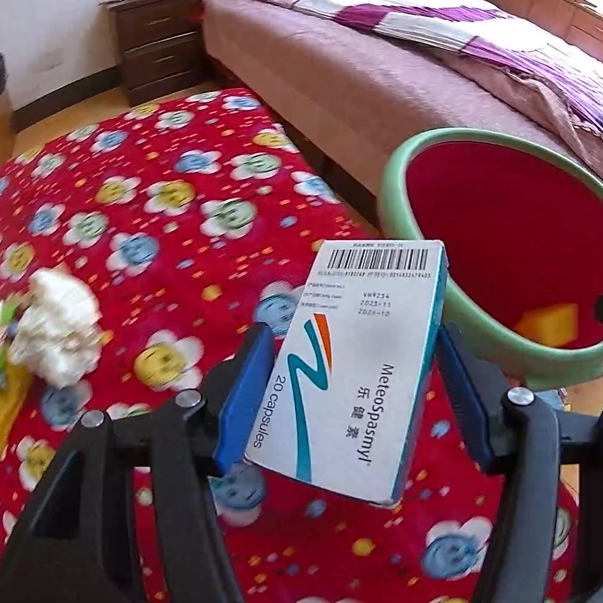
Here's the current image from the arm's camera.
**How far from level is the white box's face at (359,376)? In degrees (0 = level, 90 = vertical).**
24°

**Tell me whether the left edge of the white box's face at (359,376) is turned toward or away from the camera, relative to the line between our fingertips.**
Away

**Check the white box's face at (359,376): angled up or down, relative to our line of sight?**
Up

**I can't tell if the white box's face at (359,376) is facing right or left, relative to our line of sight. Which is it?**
Left

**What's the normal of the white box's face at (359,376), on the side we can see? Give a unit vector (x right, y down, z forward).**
(-0.41, -0.49, -0.77)

